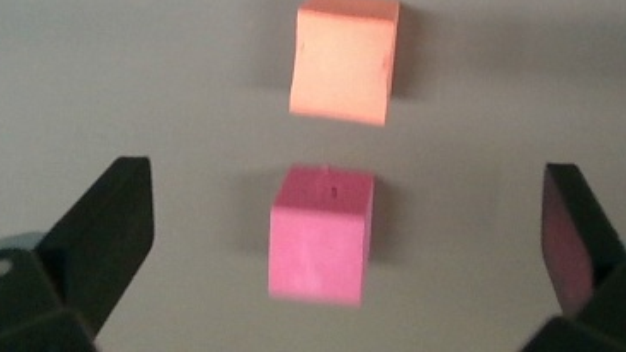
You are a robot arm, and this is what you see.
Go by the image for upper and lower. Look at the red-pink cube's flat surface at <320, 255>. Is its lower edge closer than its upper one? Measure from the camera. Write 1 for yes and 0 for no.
0
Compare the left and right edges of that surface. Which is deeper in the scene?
left
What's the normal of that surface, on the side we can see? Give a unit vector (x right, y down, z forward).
[-0.18, 0.46, -0.87]
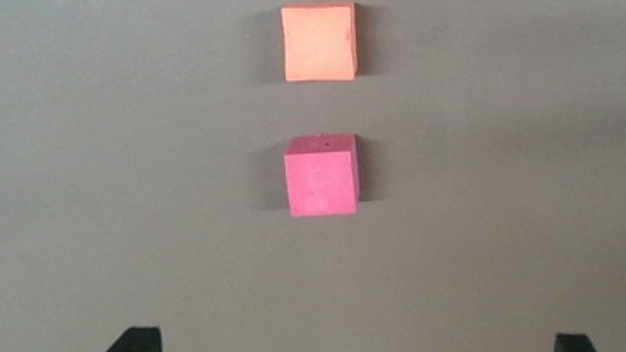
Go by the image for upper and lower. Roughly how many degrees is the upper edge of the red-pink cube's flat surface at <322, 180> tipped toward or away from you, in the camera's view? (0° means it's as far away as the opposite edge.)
19° toward
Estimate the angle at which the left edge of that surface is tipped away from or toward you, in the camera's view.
7° away
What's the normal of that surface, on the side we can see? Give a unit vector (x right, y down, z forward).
[-0.12, 0.32, -0.94]
